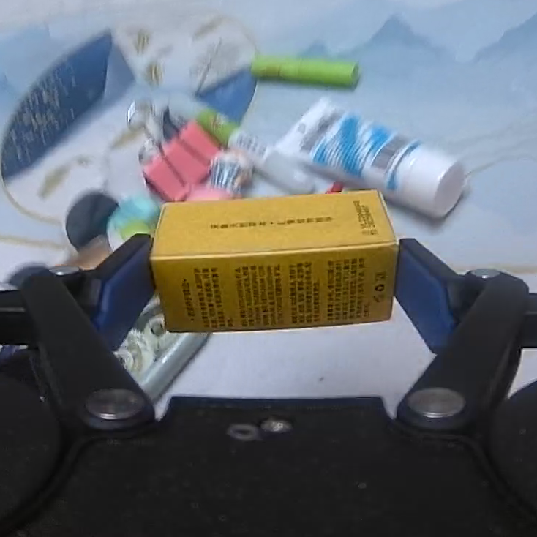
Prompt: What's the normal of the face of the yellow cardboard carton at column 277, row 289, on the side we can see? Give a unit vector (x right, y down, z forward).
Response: (0.02, 0.54, -0.84)

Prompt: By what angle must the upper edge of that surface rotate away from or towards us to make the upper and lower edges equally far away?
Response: turn it away from us by 35 deg

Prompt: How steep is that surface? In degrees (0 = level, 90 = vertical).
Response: 63 deg

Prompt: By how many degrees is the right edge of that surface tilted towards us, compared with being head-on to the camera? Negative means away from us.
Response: -2

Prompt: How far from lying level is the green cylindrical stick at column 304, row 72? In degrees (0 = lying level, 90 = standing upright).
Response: 0 deg

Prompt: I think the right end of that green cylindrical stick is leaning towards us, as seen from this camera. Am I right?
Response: yes

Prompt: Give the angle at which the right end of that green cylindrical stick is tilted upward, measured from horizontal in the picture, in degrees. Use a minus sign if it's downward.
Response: -5

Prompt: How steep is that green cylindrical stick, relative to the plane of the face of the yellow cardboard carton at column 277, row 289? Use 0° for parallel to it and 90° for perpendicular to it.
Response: 29 deg

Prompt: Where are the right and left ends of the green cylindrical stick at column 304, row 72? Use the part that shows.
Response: column 359, row 77 and column 249, row 67

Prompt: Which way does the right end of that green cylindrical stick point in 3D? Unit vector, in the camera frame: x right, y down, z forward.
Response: (0.88, 0.23, -0.40)

